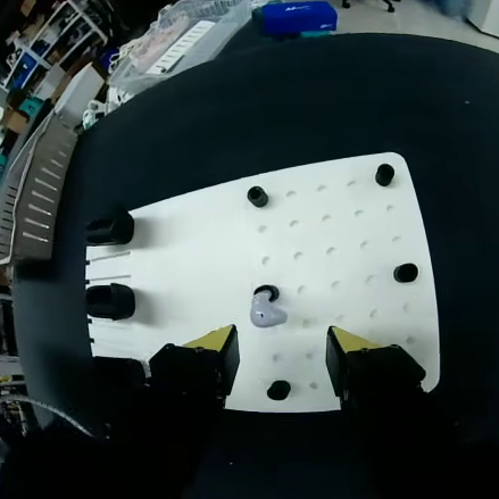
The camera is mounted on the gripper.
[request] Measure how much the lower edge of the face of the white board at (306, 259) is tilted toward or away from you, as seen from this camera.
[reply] 6 degrees toward
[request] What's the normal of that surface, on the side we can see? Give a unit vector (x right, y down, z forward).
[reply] x=-0.35, y=-0.15, z=-0.92
